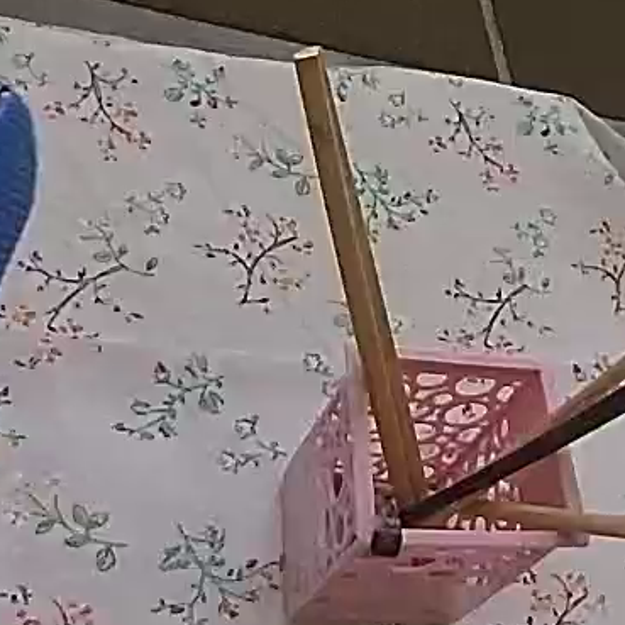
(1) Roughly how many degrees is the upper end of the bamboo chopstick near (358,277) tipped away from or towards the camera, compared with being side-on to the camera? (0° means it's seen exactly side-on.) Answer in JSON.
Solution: {"direction": "towards", "degrees": 24}
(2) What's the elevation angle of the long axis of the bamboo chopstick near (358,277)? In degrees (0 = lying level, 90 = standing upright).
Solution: 48°
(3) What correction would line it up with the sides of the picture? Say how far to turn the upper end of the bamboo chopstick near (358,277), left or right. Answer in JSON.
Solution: {"turn": "right", "degrees": 13}
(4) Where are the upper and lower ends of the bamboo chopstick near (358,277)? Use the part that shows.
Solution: (306,48) and (413,503)
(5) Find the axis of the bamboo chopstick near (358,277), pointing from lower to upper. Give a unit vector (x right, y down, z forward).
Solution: x=-0.21, y=-0.89, z=-0.41
